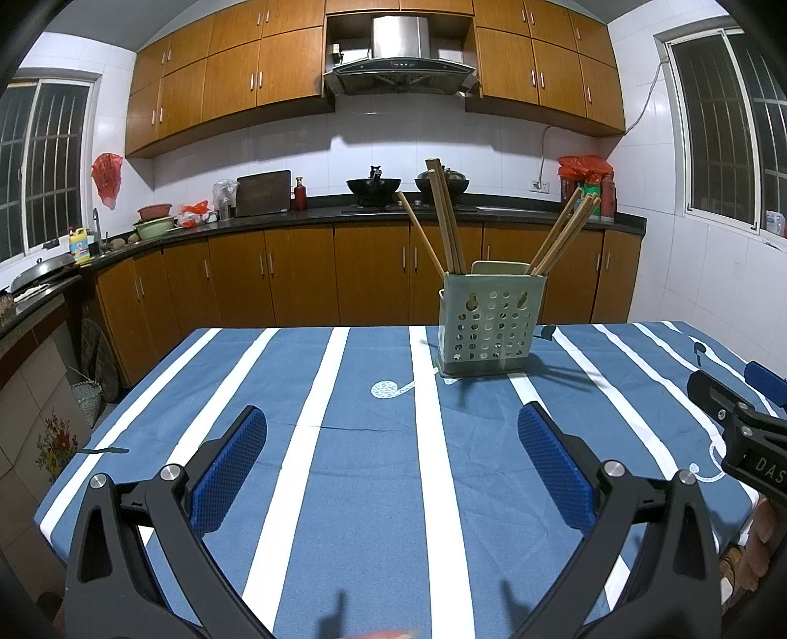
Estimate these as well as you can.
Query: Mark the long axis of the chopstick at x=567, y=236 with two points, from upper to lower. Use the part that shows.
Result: x=596, y=194 and x=536, y=278
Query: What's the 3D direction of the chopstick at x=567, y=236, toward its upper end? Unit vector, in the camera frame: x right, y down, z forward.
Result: x=0.36, y=-0.66, z=-0.66
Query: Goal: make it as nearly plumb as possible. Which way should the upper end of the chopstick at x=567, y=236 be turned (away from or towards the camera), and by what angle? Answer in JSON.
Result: {"turn": "away", "degrees": 6}
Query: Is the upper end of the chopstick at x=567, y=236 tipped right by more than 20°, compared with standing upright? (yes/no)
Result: Yes
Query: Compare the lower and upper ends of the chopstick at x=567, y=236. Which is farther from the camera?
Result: Lower
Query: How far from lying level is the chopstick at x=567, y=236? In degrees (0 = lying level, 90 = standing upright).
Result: 61°
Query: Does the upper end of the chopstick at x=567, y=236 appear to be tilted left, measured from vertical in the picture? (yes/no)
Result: No
